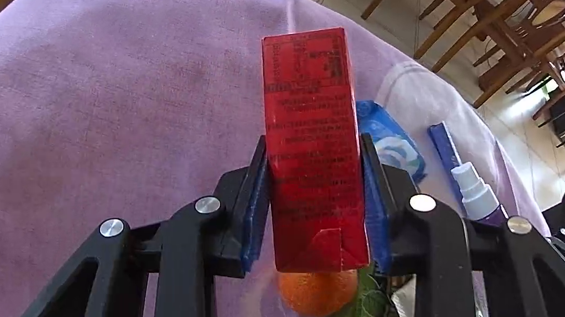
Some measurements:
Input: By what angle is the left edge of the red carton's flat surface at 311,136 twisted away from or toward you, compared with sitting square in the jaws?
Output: 5° away from me.
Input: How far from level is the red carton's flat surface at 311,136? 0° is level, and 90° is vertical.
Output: 42°.
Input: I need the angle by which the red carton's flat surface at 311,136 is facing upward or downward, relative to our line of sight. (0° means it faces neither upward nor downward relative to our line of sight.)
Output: 6° upward.
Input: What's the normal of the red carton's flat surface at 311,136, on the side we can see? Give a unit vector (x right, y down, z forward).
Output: [-0.18, -0.03, -0.98]
